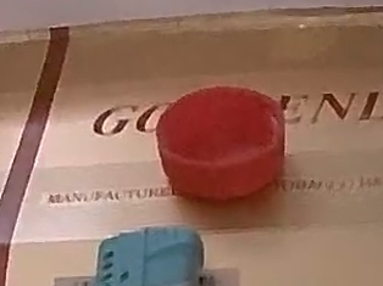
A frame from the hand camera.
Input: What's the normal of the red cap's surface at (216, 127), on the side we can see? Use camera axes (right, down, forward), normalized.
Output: [-0.11, -0.63, -0.77]
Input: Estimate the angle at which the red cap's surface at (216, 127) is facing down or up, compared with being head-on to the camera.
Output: 41° up
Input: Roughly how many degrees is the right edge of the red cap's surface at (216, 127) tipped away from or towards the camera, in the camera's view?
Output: 6° towards
